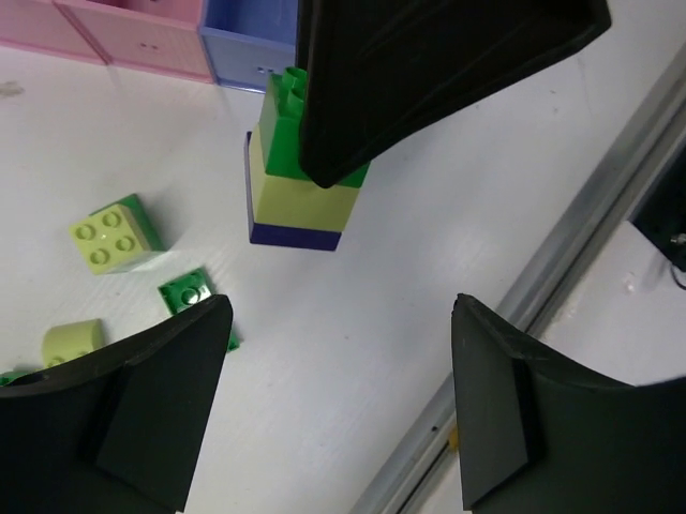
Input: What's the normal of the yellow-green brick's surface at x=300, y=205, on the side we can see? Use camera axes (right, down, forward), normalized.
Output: (0.17, 0.68, -0.71)
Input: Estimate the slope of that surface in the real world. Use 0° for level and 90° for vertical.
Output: 44 degrees
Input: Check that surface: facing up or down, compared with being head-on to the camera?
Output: down
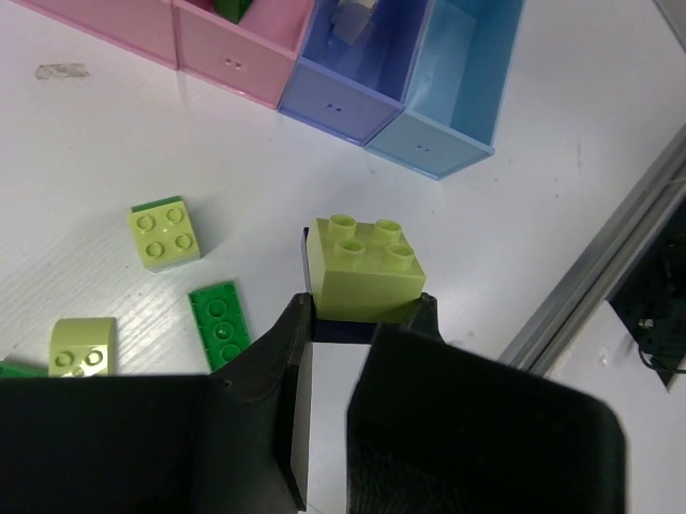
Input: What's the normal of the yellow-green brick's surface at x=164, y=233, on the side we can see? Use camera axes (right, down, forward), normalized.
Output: (0.31, -0.09, -0.95)
